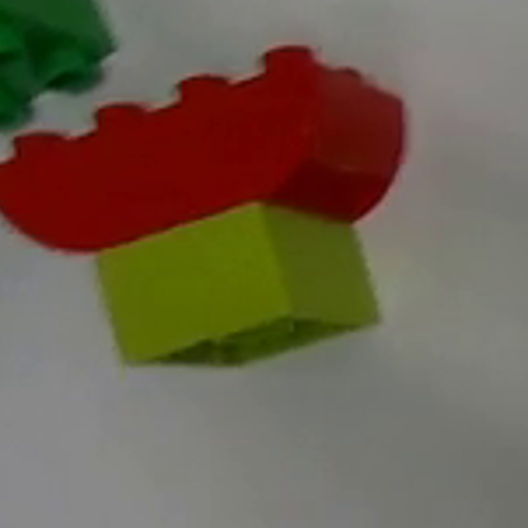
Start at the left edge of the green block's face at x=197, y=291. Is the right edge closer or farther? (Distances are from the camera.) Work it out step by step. Normal (right, down, forward): x=-0.52, y=-0.08, z=-0.85
Result: Closer
